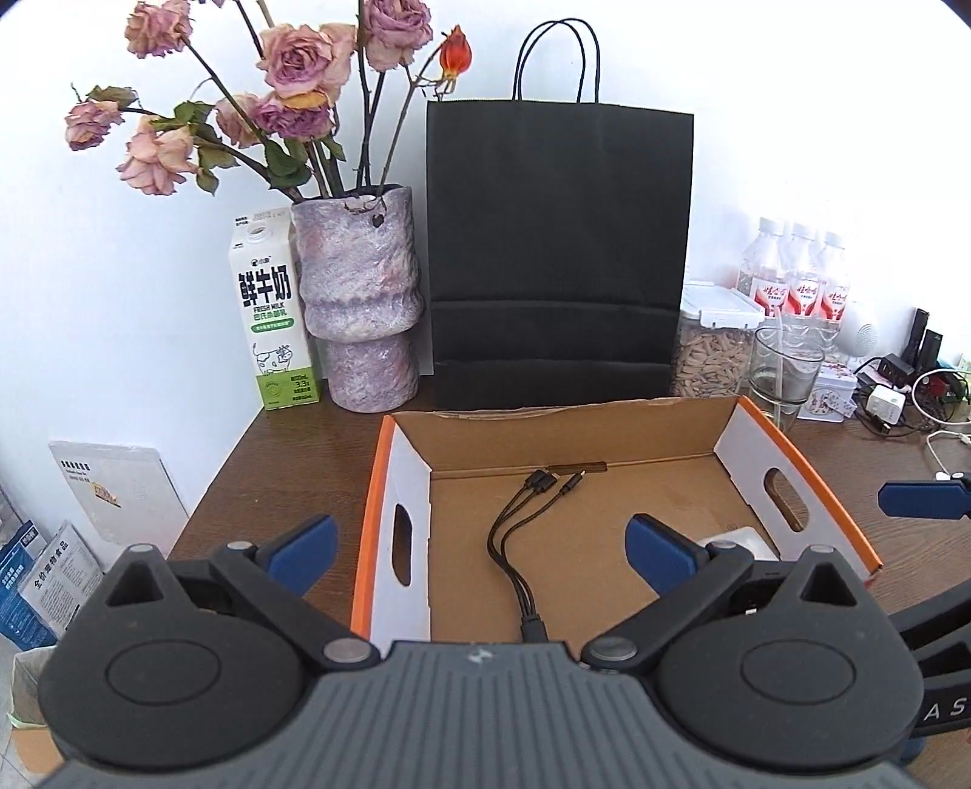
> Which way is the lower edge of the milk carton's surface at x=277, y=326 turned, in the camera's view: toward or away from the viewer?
away from the viewer
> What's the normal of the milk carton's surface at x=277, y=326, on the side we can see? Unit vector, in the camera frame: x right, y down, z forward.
[0.24, 0.47, -0.85]
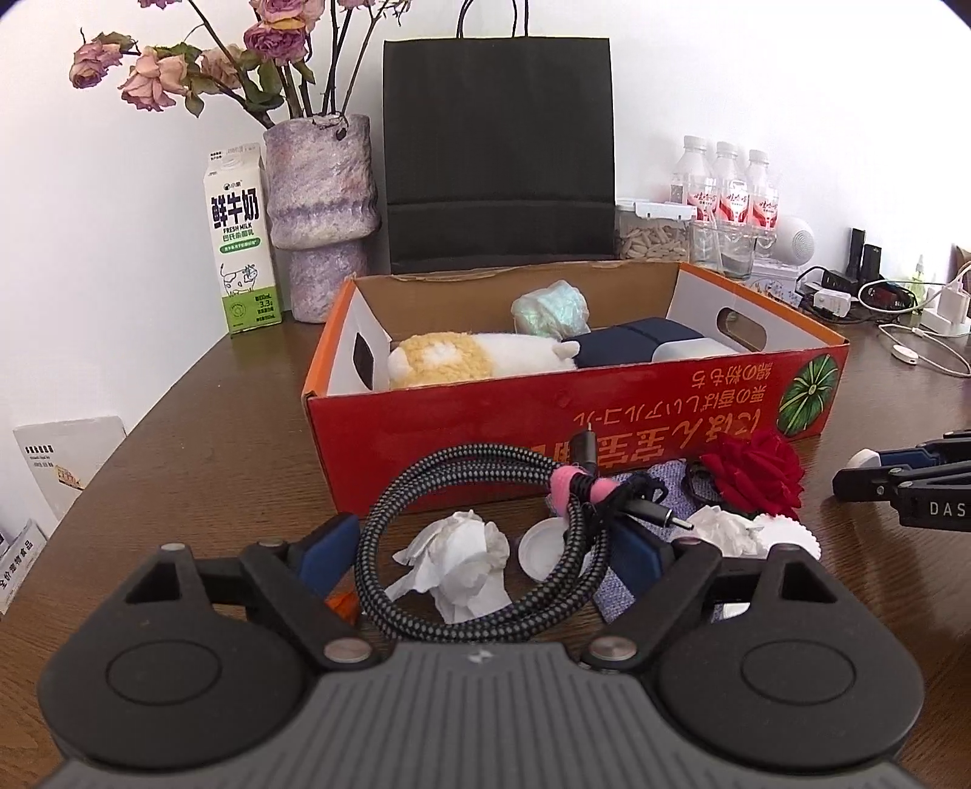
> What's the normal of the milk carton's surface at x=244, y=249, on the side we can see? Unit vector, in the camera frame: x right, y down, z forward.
[0.34, 0.41, -0.85]
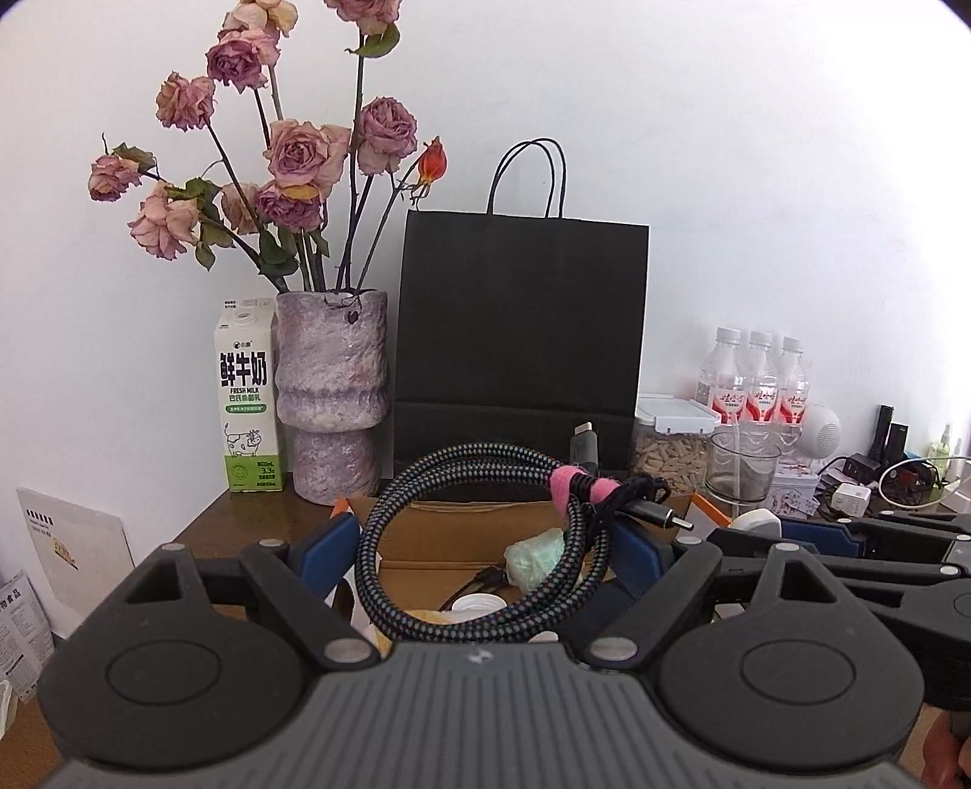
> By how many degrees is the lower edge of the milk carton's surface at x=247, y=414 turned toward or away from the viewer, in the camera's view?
15 degrees away from the viewer
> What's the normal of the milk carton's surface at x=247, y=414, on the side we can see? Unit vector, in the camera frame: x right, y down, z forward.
[0.26, 0.21, -0.94]
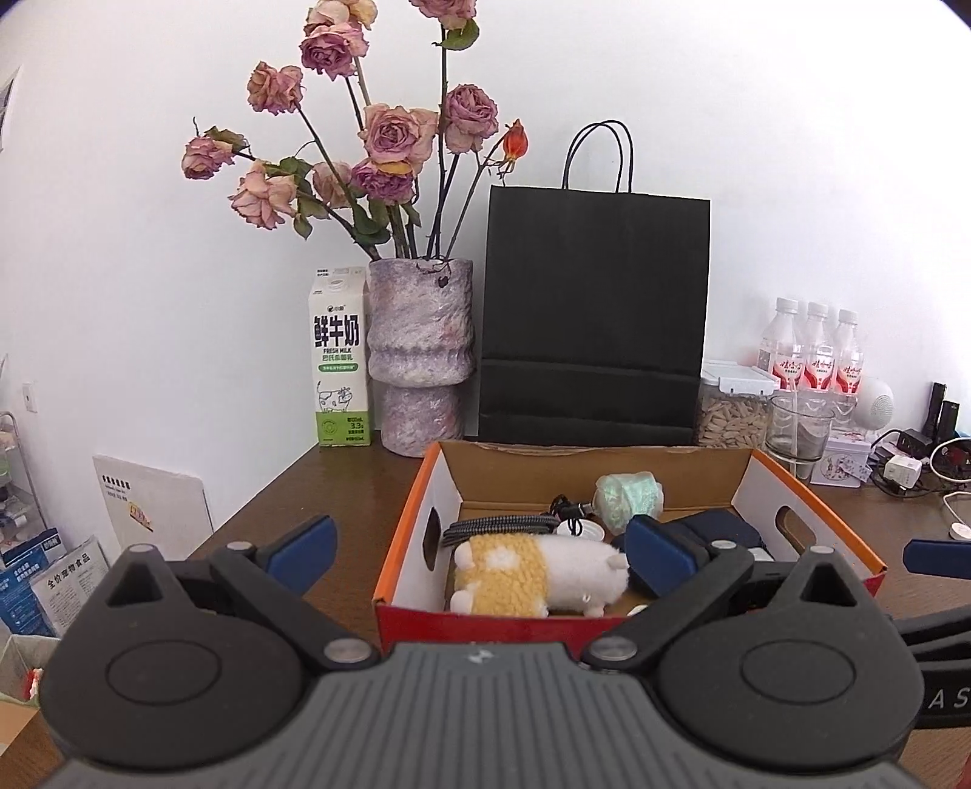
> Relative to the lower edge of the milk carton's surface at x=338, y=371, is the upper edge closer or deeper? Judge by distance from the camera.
closer
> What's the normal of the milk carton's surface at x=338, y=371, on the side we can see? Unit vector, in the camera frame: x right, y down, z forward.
[0.11, 0.25, -0.96]
